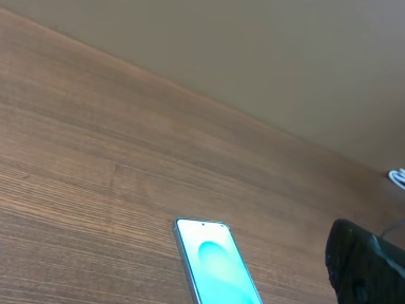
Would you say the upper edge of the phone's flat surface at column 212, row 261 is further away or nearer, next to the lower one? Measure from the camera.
further away

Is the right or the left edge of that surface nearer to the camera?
left

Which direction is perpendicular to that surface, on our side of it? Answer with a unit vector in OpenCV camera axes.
(0.48, -0.71, -0.51)

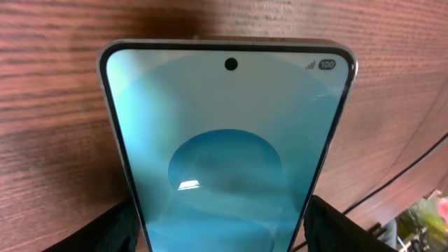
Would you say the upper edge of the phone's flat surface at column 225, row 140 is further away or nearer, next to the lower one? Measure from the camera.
nearer

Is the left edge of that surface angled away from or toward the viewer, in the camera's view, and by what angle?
7° toward

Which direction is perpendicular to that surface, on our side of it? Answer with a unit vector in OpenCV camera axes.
(0.09, 0.52, -0.85)

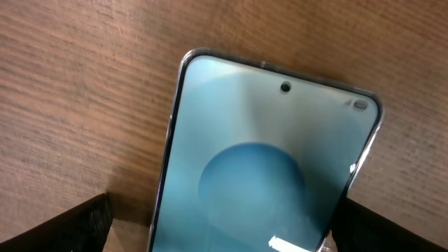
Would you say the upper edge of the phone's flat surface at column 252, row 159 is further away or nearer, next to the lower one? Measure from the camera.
nearer

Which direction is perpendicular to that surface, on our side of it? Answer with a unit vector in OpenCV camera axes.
(-0.07, 0.26, -0.96)

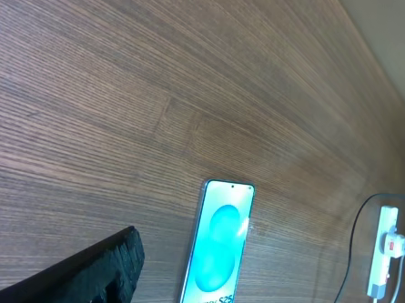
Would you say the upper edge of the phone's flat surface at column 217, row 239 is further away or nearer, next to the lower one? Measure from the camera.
nearer

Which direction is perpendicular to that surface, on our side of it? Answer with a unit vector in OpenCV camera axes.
(0.50, 0.08, -0.86)

